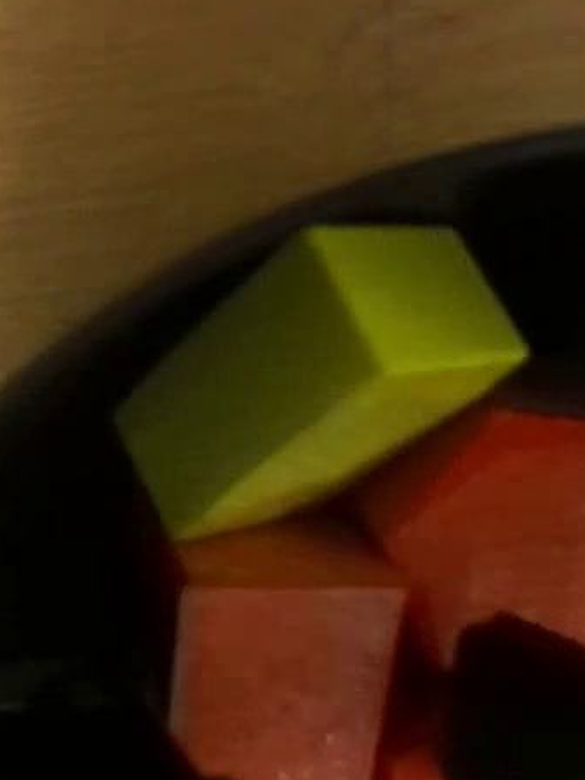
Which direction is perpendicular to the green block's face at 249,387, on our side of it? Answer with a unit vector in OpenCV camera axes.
x=-0.67, y=-0.07, z=-0.74
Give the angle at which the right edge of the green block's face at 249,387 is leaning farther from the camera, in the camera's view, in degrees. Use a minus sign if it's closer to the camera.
-44
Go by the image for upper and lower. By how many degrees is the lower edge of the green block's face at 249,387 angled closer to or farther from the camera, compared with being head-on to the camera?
5° closer to the camera
